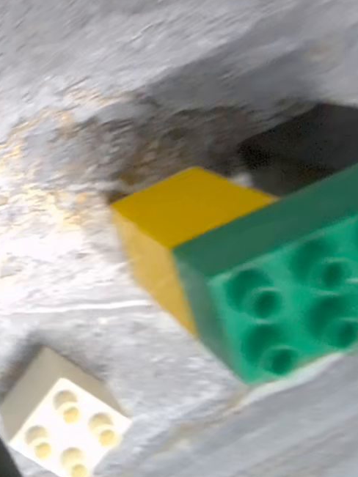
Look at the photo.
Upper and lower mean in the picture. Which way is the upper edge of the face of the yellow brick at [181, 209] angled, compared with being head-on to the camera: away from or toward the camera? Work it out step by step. Normal (right, down, forward): [-0.23, -0.82, -0.52]
Result: away from the camera
